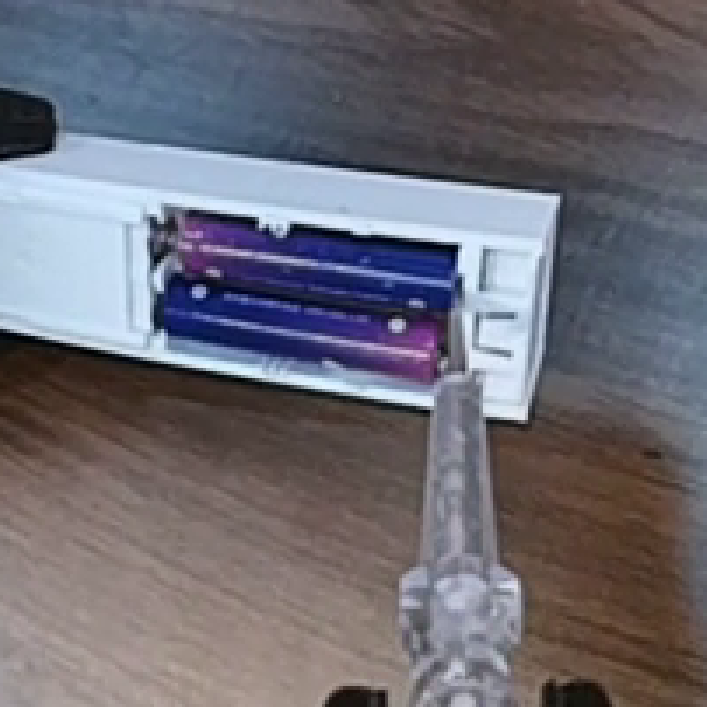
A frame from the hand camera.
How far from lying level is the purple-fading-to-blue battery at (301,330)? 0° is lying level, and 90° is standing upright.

6 deg

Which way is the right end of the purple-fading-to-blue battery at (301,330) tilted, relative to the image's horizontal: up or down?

down

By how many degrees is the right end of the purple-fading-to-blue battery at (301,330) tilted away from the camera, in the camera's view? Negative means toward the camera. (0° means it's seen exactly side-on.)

-13

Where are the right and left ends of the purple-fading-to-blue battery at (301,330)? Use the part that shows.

(442,354) and (161,303)

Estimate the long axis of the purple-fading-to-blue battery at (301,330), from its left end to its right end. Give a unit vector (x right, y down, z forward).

[0.97, 0.17, -0.18]

